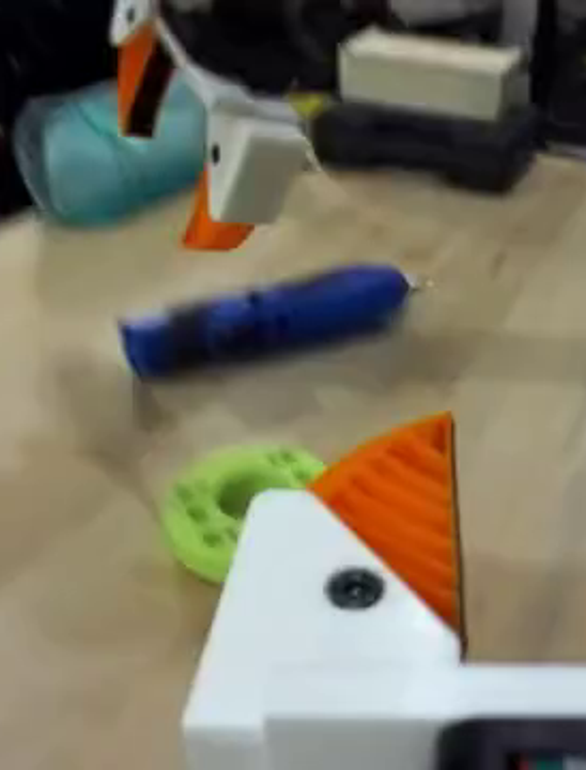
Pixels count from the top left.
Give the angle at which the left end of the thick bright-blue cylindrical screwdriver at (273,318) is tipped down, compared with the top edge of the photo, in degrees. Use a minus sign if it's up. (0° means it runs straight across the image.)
13
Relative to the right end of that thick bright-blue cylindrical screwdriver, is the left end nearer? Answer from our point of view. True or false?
true
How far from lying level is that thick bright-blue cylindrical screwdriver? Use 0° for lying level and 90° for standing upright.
1°
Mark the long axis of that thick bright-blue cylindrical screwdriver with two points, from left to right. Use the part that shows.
(125,353) and (410,286)
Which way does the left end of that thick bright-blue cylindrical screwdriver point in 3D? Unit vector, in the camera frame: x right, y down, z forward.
[-0.93, 0.26, -0.26]
